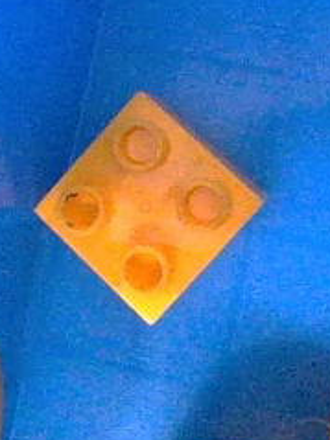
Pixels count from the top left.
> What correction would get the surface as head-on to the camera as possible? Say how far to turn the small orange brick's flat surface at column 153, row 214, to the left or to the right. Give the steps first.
Normal (right, down, forward): (-0.14, 0.04, -0.99)
Result: Turn it 9 deg right
